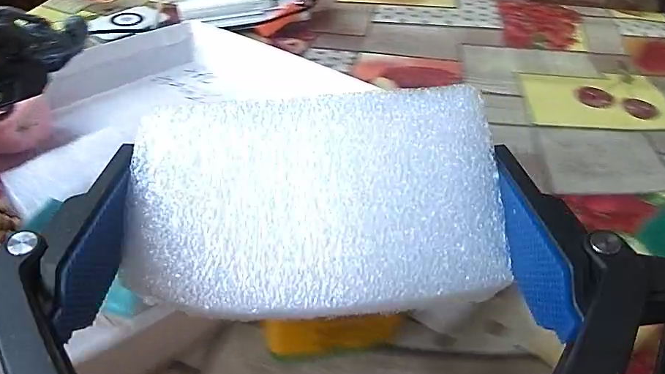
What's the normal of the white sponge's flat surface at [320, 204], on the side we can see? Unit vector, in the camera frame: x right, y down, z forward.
[0.01, -0.24, -0.97]
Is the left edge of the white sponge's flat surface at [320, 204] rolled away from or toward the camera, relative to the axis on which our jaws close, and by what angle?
2 degrees away
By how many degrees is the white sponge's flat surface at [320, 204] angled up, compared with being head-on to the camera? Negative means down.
12
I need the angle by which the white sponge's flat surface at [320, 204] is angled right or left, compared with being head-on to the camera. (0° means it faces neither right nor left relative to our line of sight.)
1 degree left
